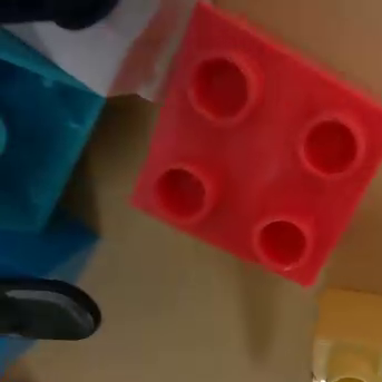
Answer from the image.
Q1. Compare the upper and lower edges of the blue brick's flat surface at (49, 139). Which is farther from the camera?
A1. The lower edge.

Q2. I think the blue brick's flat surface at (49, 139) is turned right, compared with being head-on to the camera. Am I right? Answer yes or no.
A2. No.

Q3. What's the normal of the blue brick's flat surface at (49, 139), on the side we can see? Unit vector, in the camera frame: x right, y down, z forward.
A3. (-0.14, 0.44, -0.89)

